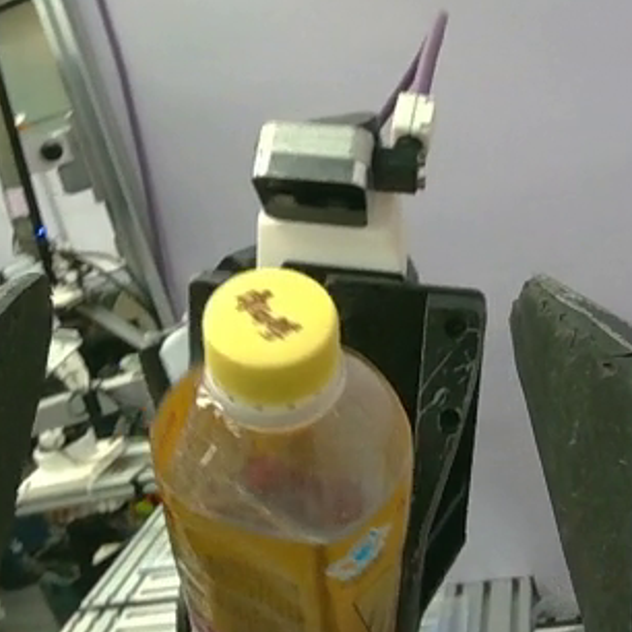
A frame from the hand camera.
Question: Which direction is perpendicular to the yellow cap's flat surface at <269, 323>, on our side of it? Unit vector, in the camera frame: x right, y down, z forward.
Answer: [-0.04, -0.64, -0.77]

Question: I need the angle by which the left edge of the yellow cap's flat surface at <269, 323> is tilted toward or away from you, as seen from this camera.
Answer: away by 6 degrees

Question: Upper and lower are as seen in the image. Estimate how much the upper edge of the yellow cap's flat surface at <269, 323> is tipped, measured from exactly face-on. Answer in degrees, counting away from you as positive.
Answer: 39

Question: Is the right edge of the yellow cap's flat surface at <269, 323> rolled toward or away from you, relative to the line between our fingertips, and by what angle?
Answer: toward by 4 degrees

